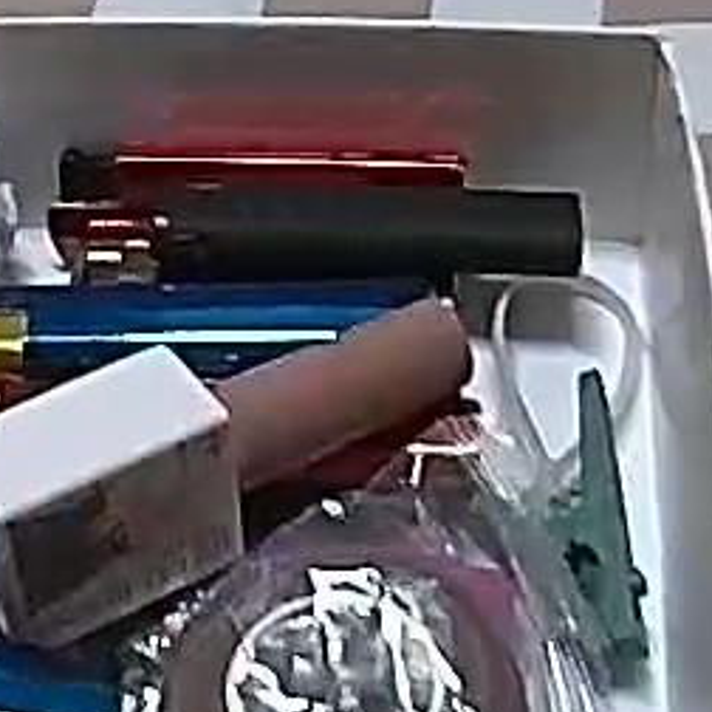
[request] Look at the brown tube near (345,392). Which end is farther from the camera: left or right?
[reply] right
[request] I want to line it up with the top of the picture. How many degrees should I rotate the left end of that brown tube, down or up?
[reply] turn it up by 22 degrees
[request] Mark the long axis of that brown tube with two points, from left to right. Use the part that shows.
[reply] (220,443) and (470,340)
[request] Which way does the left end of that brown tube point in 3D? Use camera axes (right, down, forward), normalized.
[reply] x=-0.82, y=0.33, z=-0.47
